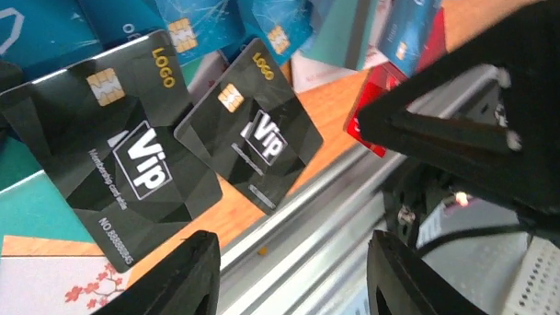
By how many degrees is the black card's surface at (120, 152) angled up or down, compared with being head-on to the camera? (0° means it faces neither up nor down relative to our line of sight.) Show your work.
Normal (right, down, forward): x=0.67, y=0.38, z=-0.63
Result: down by 24 deg

